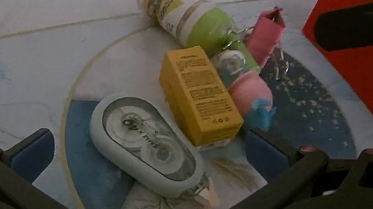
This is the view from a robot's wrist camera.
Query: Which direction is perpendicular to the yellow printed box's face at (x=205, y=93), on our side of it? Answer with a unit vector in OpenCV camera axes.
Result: [0.20, -0.58, -0.79]
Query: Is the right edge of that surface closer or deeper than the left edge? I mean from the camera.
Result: deeper
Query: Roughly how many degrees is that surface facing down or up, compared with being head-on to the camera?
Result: 39° up
